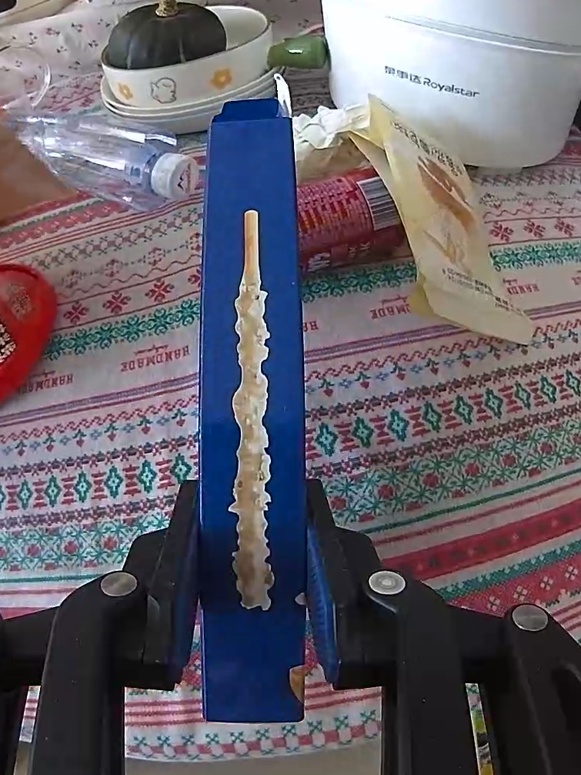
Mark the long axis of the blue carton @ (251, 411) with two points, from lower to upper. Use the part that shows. (252, 722) and (251, 99)
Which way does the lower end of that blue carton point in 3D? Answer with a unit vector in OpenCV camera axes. (0.02, 0.99, -0.16)
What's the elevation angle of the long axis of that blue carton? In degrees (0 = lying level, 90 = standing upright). 19 degrees
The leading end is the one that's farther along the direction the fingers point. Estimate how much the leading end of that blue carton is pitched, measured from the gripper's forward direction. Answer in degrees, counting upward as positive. 64
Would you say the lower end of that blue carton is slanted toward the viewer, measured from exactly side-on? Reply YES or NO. YES
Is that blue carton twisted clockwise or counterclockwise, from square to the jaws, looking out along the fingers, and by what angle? 0 degrees
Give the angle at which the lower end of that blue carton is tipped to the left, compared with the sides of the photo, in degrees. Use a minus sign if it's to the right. 0
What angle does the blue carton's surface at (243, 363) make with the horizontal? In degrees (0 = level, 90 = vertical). 19 degrees
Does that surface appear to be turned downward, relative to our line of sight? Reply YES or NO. NO
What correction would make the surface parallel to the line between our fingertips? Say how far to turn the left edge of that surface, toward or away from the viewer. turn it toward the viewer by 3 degrees
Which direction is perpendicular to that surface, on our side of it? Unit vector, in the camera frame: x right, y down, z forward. (0.04, -0.17, -0.98)
